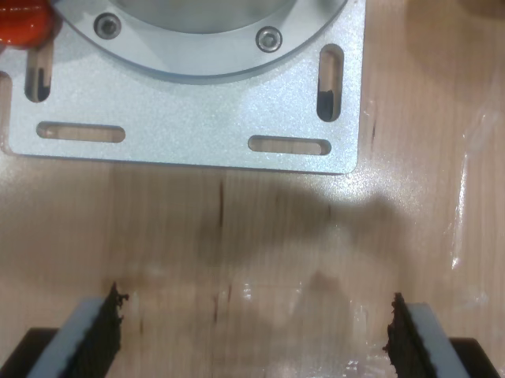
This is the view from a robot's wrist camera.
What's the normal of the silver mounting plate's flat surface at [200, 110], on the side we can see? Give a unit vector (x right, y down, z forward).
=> x=0.07, y=0.02, z=-1.00
